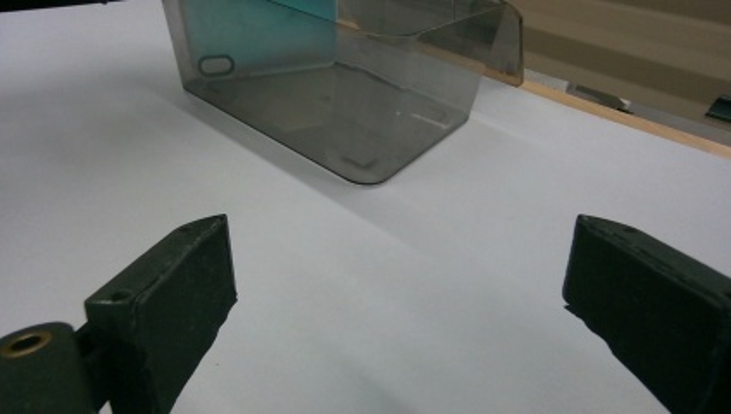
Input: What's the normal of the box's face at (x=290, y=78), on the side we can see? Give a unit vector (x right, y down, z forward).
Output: (-0.60, 0.49, -0.63)
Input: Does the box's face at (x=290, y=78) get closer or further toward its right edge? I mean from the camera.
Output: closer
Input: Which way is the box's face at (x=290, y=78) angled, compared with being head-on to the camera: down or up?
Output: down
